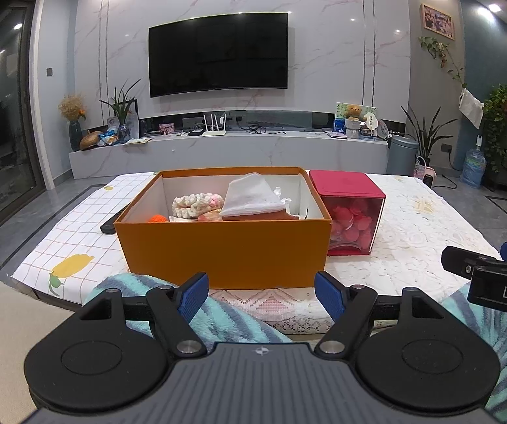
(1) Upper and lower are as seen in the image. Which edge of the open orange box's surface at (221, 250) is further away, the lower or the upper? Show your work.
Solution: Normal (right, down, forward): x=0.00, y=0.49, z=-0.87
Result: lower
